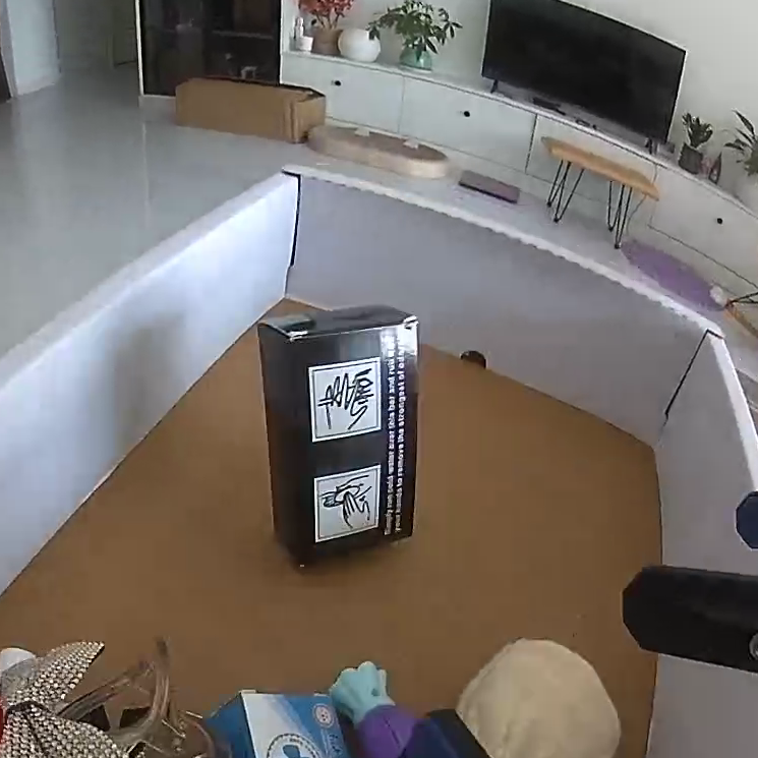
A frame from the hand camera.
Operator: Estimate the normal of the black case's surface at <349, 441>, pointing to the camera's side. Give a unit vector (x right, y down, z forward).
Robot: [0.54, 0.31, -0.78]
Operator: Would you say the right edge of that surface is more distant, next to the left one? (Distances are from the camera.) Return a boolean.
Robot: true
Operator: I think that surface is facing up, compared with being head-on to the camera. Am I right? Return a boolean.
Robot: false
